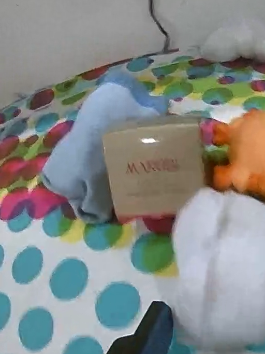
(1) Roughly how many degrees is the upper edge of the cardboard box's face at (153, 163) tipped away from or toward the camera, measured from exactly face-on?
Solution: 2 degrees away
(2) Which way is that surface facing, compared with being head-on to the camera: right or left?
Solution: Left
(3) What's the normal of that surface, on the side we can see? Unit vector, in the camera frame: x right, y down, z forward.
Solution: x=-0.28, y=0.01, z=-0.96
